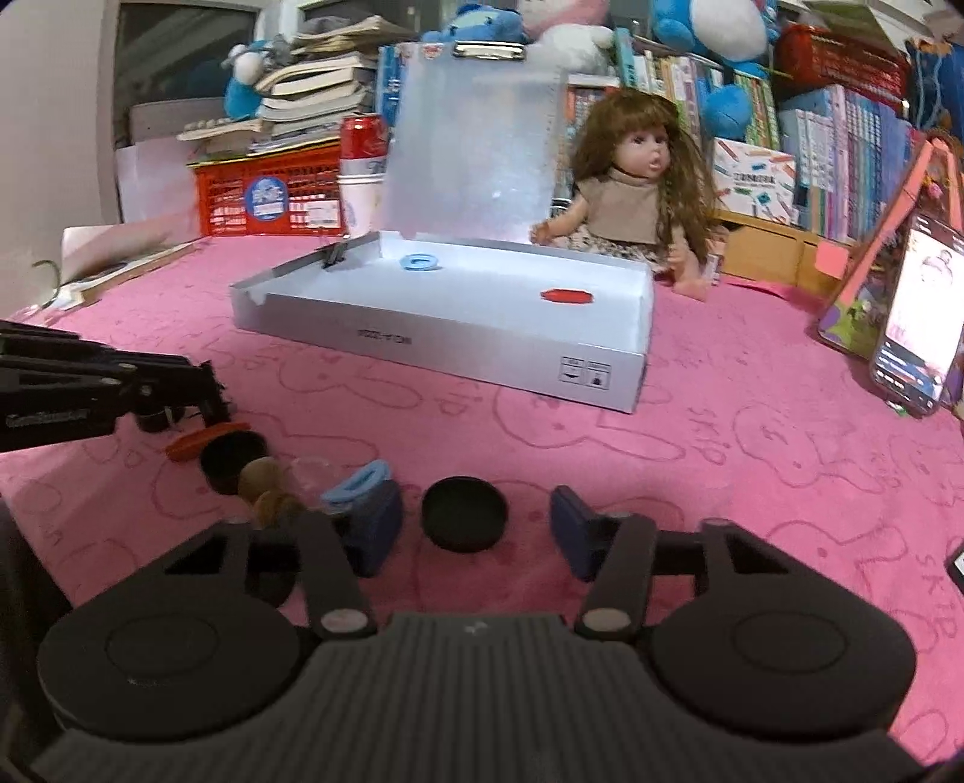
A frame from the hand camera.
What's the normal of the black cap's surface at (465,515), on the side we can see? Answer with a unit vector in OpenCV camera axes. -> [0.01, -0.80, -0.60]
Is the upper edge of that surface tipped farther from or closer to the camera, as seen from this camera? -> farther from the camera
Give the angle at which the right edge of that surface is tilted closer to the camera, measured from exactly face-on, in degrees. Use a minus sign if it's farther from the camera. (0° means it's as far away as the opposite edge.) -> 1
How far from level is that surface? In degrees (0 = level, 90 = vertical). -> 5 deg
